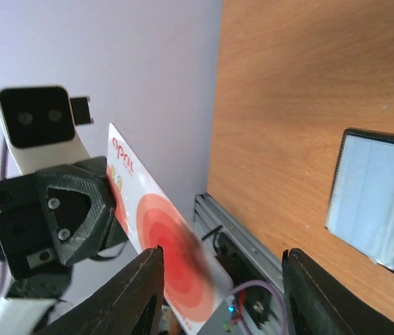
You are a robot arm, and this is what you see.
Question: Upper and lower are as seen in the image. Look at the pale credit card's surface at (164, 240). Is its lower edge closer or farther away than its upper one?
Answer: Farther away

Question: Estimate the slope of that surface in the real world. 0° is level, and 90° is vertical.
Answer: 26°

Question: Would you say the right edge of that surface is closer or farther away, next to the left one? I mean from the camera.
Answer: Closer

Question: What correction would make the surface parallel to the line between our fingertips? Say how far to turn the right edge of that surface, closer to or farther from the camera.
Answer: Turn it 45° farther from the camera

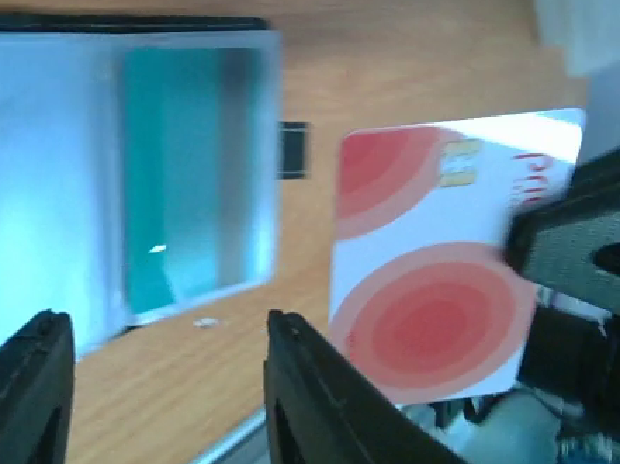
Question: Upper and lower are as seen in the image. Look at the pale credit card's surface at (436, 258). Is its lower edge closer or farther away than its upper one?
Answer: Farther away

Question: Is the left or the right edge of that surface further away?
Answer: Right

